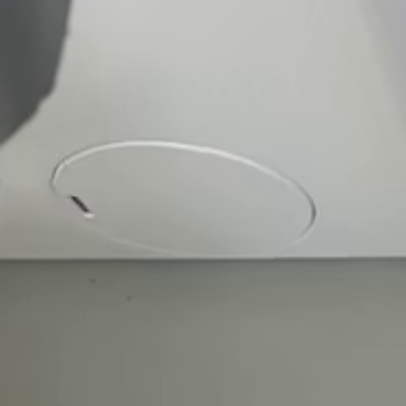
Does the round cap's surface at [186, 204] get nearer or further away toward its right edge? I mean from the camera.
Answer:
Nearer.
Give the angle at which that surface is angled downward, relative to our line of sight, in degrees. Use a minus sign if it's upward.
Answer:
66
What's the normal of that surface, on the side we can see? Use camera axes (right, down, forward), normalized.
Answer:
[-0.15, 0.90, -0.40]
